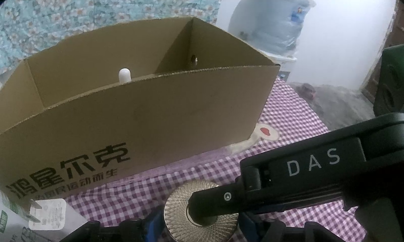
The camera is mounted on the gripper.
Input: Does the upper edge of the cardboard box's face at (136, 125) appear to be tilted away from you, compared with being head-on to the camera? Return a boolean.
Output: false
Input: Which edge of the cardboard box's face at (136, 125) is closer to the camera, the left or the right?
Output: left
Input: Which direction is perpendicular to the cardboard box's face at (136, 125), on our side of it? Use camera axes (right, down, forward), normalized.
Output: x=0.42, y=0.65, z=-0.63
